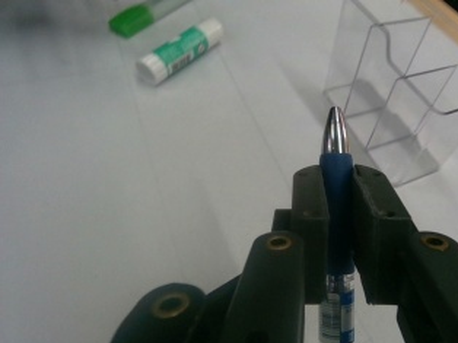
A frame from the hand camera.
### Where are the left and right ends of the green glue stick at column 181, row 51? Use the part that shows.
column 139, row 76 and column 222, row 26

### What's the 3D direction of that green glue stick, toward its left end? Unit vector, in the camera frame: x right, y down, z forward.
(-0.63, 0.66, -0.41)

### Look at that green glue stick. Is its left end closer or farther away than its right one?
Closer.

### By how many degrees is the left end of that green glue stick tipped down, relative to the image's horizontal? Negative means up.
32

